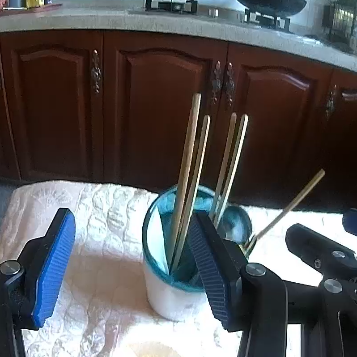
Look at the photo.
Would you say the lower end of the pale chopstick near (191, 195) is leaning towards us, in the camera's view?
no
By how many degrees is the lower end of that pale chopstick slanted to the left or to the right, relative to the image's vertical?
13 deg left
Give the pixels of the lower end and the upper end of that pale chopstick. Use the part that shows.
(171, 273) and (207, 115)
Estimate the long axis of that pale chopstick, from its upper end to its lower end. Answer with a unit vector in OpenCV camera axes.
(-0.20, 0.96, 0.20)
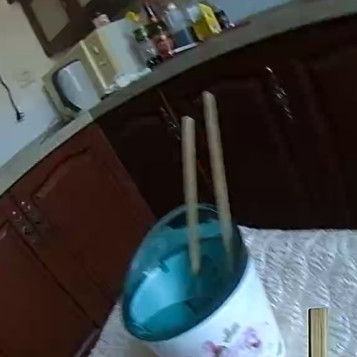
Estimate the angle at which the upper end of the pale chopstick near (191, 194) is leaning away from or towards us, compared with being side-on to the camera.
3 deg towards
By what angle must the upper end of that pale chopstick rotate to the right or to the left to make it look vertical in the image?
turn it 3 deg right
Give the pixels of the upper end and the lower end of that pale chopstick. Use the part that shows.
(188, 115) and (196, 274)
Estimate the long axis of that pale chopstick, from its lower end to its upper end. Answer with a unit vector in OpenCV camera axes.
(-0.08, -1.00, -0.01)
